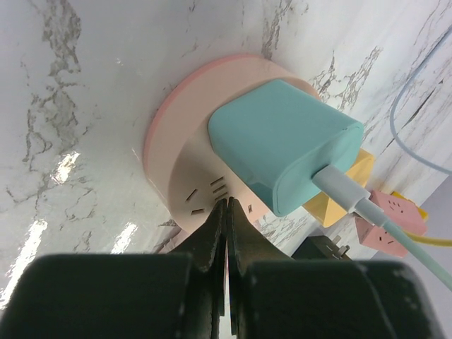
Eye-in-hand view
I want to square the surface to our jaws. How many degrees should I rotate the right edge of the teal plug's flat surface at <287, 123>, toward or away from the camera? Turn it away from the camera by 10°.
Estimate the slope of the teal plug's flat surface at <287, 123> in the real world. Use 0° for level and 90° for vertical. 89°.
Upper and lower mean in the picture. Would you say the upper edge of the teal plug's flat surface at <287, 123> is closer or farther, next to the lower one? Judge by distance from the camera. Farther.
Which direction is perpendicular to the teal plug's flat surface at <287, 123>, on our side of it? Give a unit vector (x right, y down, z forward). [-0.20, -0.65, -0.74]
